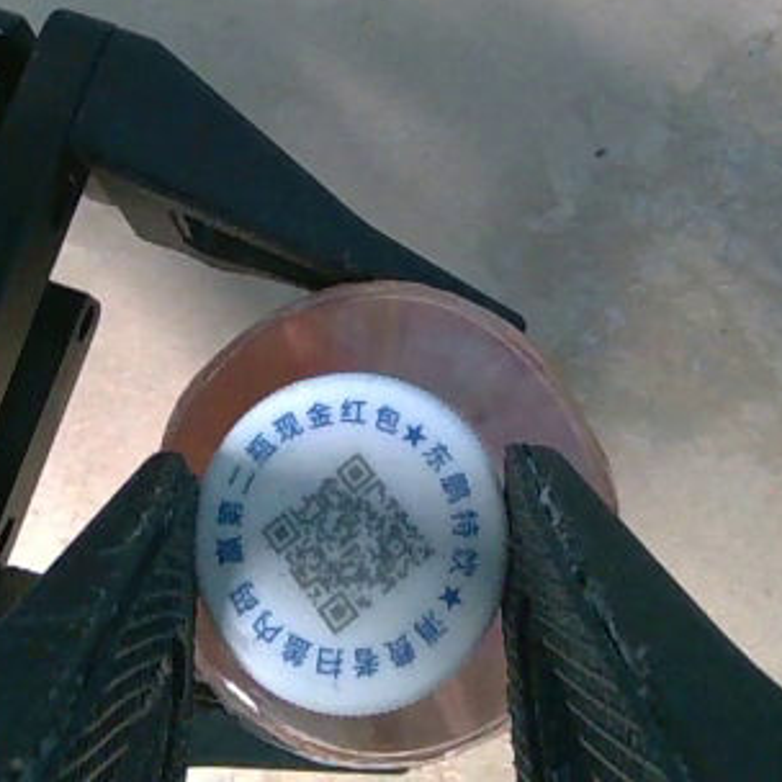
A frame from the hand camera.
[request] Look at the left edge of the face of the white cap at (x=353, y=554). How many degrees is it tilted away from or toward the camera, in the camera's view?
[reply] 0 deg
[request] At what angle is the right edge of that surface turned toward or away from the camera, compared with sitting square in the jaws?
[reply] 0 deg
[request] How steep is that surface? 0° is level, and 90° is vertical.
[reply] 6 deg
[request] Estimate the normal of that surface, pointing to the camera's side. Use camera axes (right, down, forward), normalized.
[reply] (0.03, -0.02, -1.00)
